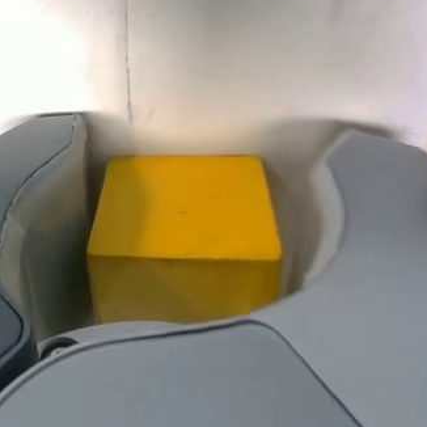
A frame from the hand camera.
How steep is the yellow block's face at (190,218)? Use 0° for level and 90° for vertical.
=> 86 deg
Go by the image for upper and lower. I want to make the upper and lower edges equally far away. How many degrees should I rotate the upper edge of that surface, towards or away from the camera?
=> turn it 48 deg towards the camera
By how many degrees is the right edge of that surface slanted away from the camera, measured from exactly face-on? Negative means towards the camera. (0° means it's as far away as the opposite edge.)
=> 2
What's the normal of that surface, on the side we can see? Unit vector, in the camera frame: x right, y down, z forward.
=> x=0.05, y=-0.75, z=-0.66
